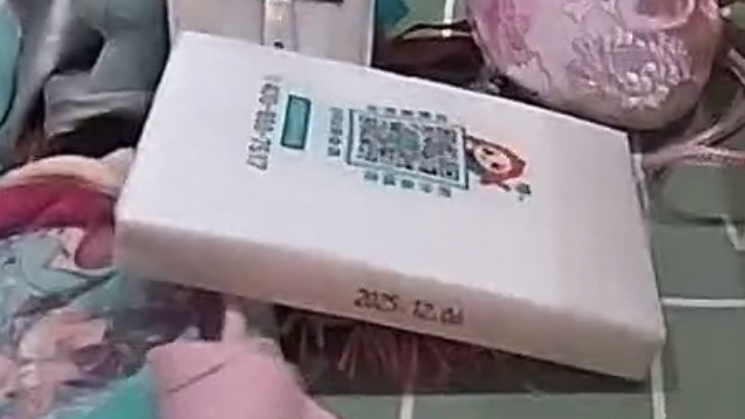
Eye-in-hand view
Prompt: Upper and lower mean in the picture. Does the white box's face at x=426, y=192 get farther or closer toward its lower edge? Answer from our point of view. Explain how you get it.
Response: Normal (right, down, forward): (0.26, -0.68, -0.69)
Result: Closer

